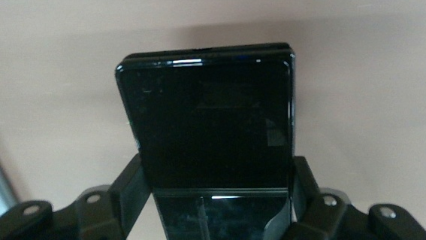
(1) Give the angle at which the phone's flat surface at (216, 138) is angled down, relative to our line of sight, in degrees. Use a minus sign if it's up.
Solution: 39
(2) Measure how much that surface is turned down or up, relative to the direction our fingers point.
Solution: 17 degrees down
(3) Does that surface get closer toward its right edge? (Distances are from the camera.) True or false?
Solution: true
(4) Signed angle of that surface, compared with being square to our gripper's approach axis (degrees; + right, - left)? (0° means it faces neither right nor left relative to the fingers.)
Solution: -3
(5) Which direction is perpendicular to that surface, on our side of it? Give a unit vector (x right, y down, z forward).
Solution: (-0.12, 0.57, -0.81)
